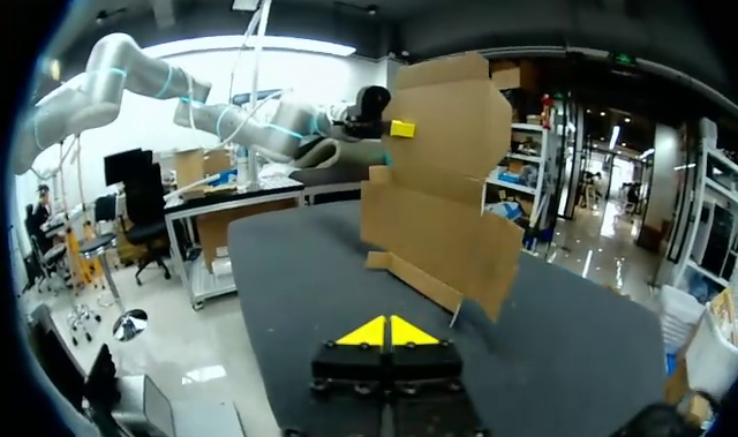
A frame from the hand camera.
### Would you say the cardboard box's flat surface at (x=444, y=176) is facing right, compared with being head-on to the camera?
No.

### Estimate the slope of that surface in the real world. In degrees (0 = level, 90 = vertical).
88 degrees.

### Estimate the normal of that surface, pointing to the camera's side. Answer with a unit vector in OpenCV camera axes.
[-0.84, 0.11, -0.53]

